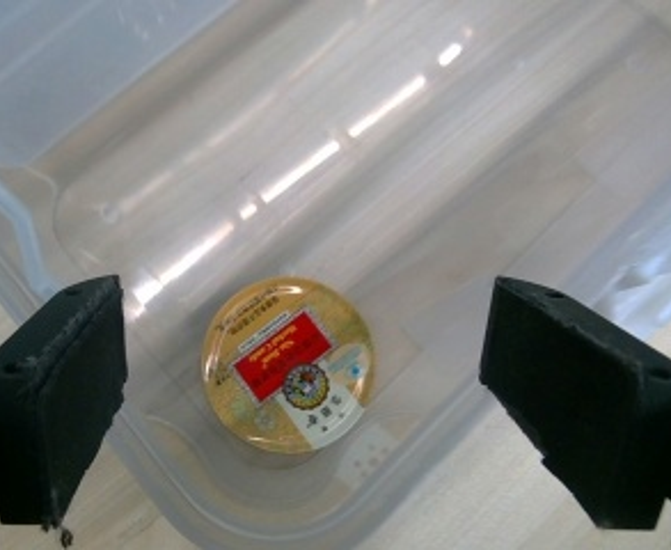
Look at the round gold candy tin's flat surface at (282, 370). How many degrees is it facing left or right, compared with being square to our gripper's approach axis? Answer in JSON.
{"direction": "left", "degrees": 1}
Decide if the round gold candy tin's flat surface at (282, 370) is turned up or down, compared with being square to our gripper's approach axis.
up
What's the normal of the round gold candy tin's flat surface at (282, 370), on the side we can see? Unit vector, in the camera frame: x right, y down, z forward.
[0.13, -0.23, -0.96]
